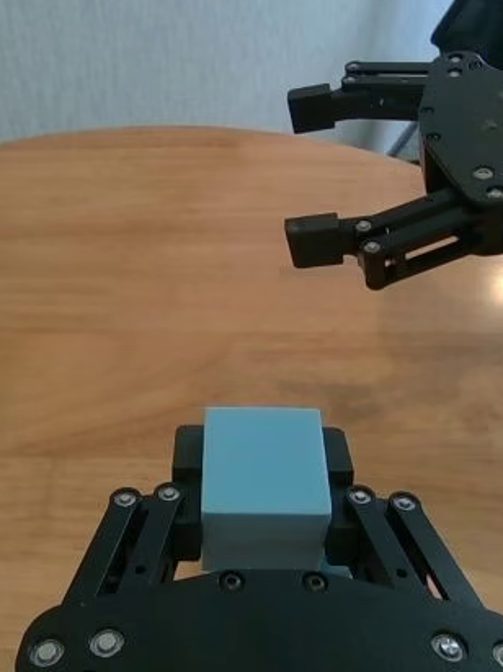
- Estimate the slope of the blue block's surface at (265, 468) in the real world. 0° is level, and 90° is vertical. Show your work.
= Normal (right, down, forward): [0.00, -0.81, -0.59]
Up: [0.02, -0.72, -0.70]
Result: 8°
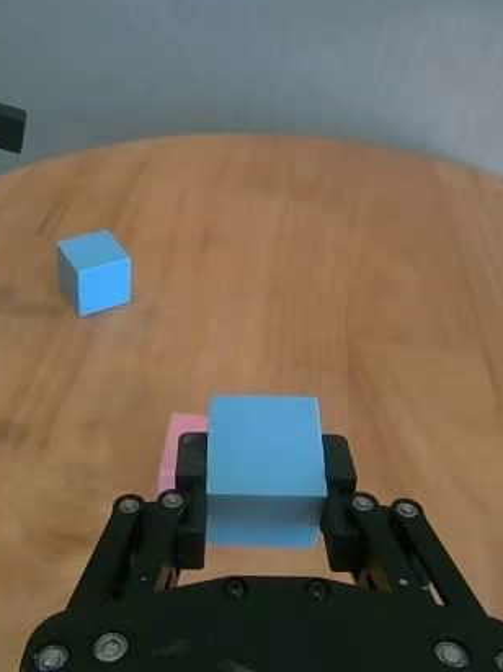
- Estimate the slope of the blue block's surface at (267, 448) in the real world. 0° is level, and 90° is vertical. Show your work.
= Normal (right, down, forward): [0.04, -0.68, -0.74]
Up: [0.13, -0.73, -0.67]
Result: 7°
